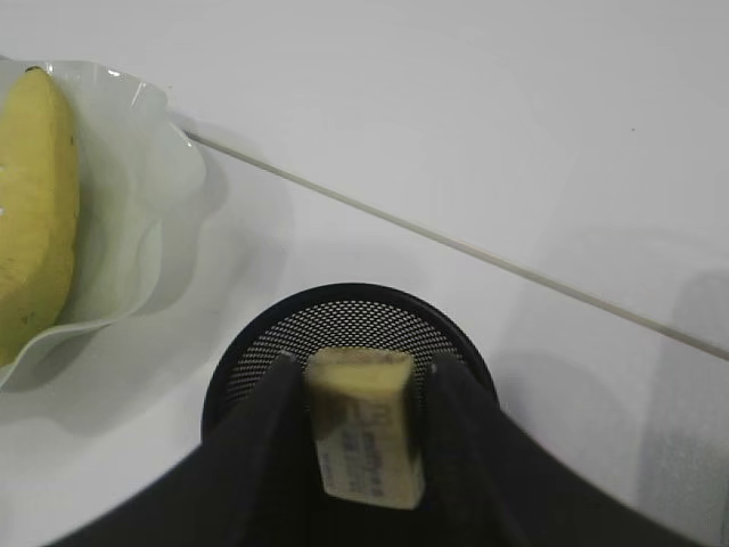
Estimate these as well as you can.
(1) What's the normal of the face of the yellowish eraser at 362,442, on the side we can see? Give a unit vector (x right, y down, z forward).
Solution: (-0.21, 0.32, -0.93)
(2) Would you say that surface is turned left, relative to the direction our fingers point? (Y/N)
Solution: Y
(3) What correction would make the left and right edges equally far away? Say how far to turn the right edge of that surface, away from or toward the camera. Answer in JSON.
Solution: {"turn": "away", "degrees": 15}
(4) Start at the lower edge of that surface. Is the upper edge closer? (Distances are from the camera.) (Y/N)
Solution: Y
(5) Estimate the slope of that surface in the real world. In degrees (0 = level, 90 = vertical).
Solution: 54 degrees
